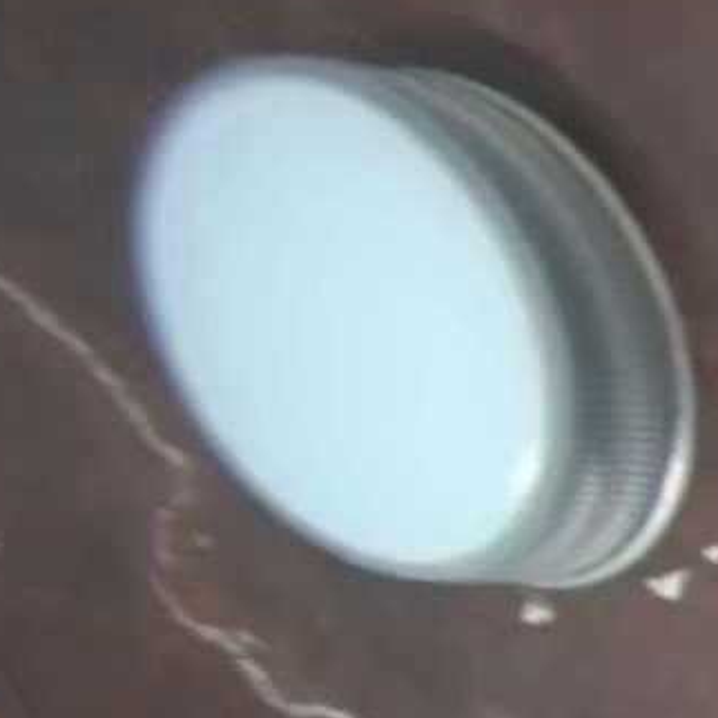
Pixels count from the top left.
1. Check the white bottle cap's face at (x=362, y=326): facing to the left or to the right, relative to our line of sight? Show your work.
Normal (right, down, forward): x=-0.77, y=0.06, z=-0.64
Result: To the left.
